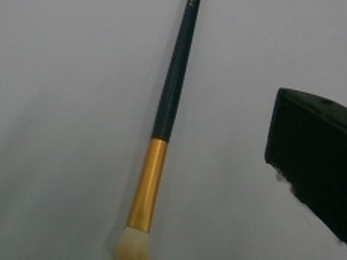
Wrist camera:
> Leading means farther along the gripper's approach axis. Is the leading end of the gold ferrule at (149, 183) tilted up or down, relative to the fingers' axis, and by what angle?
Up by 51 deg.
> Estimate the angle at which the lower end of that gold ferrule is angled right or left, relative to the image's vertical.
Left by 14 deg.
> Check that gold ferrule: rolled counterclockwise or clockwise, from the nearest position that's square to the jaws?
Clockwise.
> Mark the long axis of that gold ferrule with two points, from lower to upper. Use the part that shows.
(137, 229) and (160, 139)
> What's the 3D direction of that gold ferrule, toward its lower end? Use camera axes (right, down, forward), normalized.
[-0.23, 0.93, -0.29]
